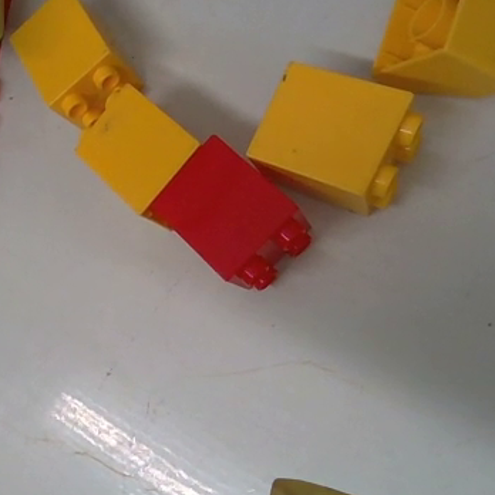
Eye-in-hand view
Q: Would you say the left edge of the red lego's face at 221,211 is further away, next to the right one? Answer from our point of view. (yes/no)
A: yes
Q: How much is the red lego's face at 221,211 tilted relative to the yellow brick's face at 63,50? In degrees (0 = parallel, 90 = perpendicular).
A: 0°
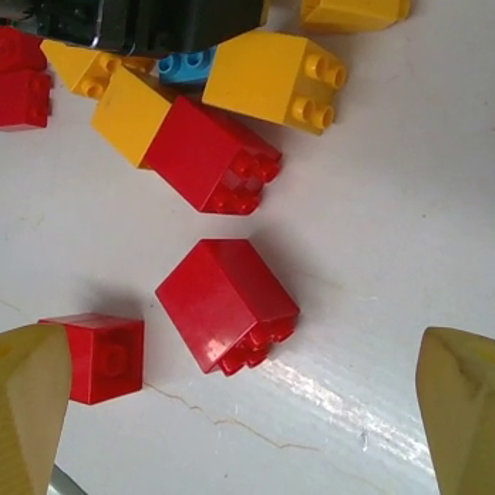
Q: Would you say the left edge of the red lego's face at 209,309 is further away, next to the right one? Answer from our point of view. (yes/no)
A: yes
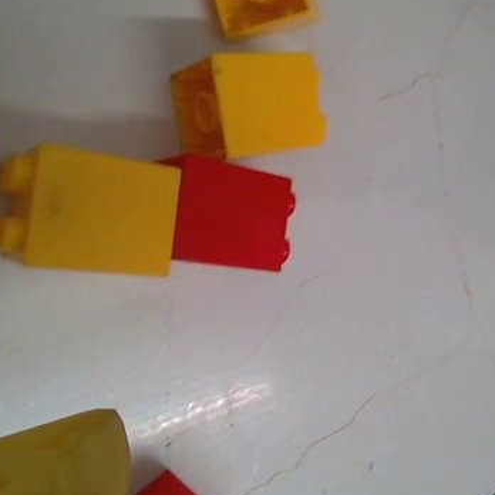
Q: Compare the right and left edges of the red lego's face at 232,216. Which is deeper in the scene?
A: right
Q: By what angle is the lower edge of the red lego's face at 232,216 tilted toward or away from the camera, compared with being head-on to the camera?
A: 0°
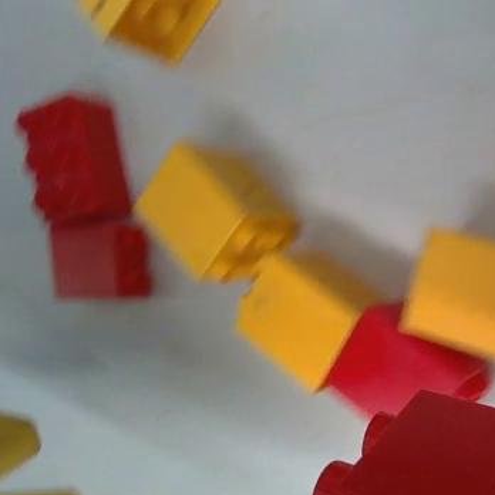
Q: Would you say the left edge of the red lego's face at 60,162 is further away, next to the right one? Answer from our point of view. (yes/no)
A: yes
